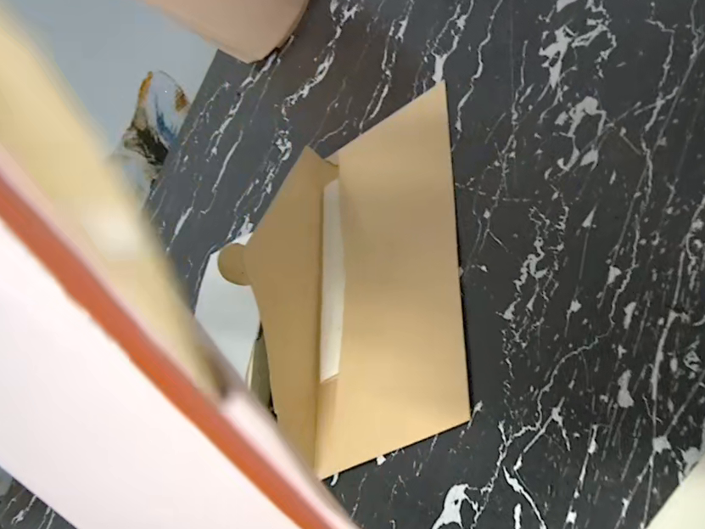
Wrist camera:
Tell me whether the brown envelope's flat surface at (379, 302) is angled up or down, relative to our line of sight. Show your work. Normal (right, down, forward): (-0.73, -0.41, -0.54)
Result: Up.
